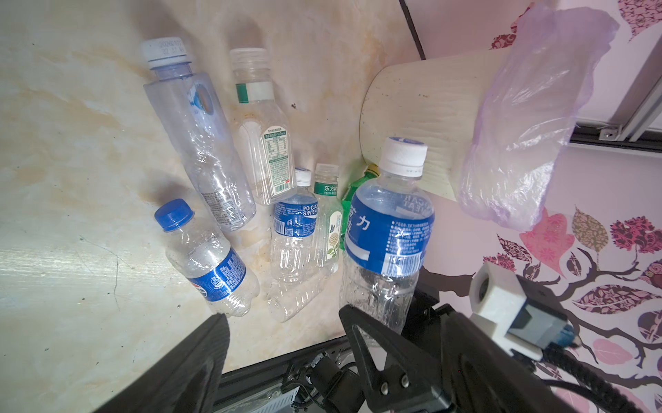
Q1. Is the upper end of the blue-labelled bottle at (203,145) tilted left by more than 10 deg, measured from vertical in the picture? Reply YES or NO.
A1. YES

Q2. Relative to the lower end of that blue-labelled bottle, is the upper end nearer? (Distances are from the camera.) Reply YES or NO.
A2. YES

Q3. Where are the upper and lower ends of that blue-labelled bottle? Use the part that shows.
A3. (157,38) and (238,228)

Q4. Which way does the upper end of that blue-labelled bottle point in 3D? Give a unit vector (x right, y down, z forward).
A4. x=-0.18, y=-0.84, z=-0.51

